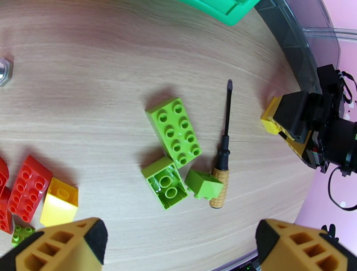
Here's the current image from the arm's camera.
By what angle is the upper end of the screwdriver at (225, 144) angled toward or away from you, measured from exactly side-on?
6° toward
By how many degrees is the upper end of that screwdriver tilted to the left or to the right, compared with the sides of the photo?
4° right
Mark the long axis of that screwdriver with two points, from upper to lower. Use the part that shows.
(228, 79) and (218, 208)
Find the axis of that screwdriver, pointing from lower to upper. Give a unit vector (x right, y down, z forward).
[0.05, -1.00, -0.07]
